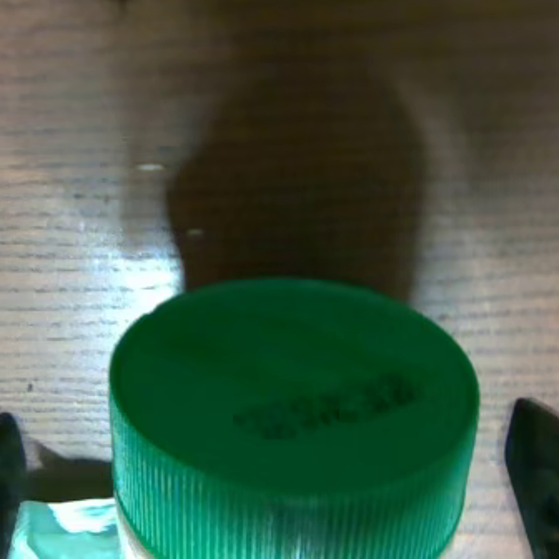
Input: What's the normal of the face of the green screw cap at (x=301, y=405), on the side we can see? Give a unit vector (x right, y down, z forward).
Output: x=0.06, y=-0.87, z=-0.49
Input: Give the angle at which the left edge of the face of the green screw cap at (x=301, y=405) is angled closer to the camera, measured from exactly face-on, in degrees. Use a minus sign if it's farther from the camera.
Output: 7
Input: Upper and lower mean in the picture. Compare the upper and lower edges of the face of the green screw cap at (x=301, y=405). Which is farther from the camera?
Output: Upper
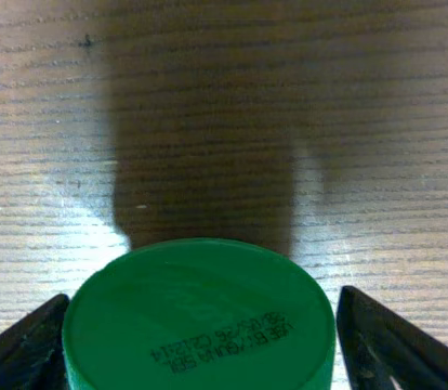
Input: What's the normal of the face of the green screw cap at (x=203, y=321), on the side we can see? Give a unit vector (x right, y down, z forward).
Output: x=0.04, y=-0.84, z=-0.54
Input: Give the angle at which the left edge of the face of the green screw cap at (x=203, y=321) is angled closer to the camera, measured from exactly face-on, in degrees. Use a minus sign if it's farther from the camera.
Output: 0
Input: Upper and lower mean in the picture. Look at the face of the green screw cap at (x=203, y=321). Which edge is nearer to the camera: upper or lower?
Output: Lower
